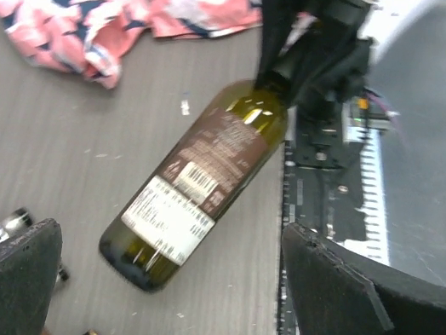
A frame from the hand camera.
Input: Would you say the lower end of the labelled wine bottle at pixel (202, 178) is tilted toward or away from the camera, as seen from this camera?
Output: toward the camera
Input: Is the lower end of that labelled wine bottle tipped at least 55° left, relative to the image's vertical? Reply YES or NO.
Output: NO
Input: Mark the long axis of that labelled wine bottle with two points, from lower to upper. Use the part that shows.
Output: (124, 277) and (282, 77)
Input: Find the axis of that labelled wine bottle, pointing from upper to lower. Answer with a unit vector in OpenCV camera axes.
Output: (-0.60, 0.77, -0.20)
